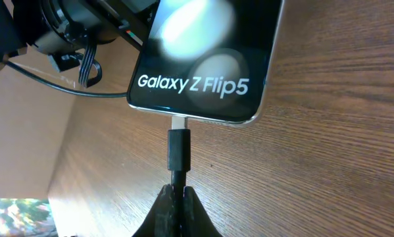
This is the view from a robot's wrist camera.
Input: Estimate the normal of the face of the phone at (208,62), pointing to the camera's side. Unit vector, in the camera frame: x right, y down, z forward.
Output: x=-0.43, y=-0.25, z=-0.87
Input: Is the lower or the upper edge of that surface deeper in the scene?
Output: upper
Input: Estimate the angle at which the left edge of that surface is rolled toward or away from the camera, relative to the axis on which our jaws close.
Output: away by 29 degrees
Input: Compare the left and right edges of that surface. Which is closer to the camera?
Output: right
